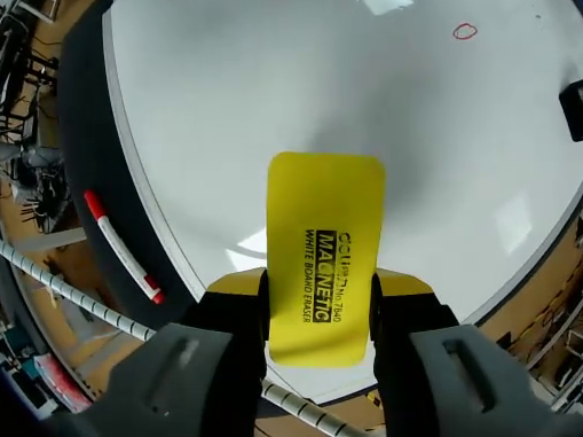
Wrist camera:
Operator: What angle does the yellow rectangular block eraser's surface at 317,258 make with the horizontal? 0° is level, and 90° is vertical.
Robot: 3°
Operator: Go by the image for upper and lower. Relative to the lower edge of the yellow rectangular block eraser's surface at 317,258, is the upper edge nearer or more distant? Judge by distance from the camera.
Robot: nearer
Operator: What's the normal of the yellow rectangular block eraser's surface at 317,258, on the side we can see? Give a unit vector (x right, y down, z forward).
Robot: [-0.10, 0.12, -0.99]
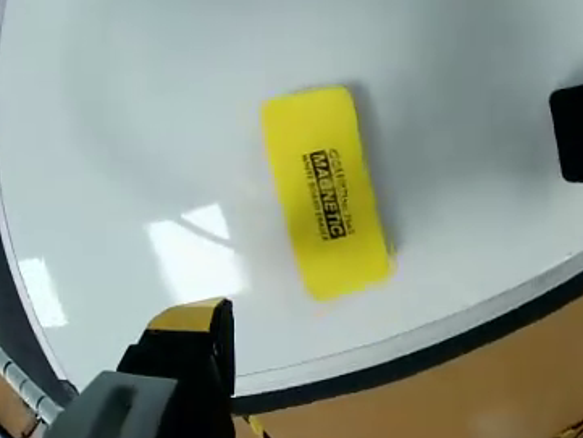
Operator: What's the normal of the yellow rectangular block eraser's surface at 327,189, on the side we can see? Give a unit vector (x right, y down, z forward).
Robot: [-0.08, 0.16, -0.98]
